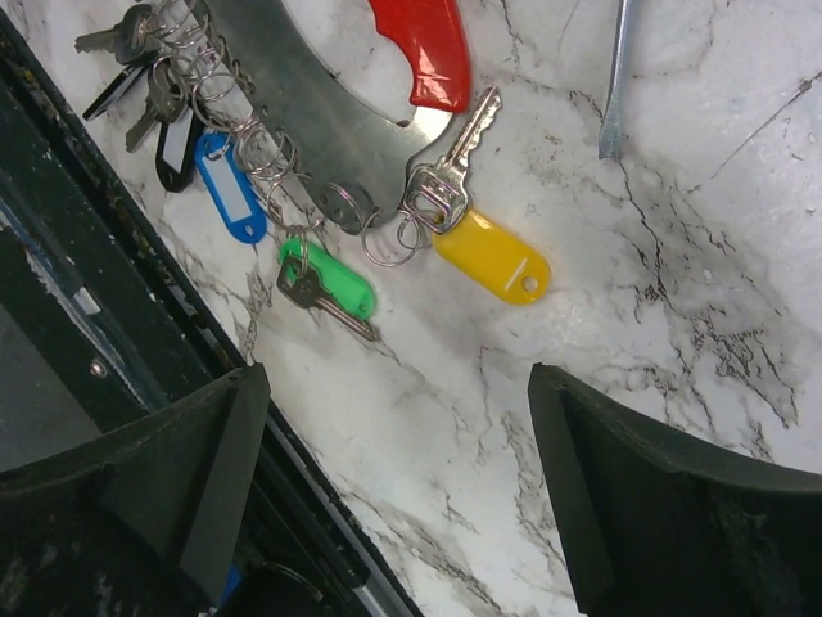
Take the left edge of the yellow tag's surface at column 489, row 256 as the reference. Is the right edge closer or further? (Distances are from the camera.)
Closer.
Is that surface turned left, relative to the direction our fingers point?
Yes.
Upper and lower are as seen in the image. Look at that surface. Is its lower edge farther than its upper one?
Yes.
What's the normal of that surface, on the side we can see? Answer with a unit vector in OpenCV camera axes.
x=-0.39, y=0.26, z=-0.88
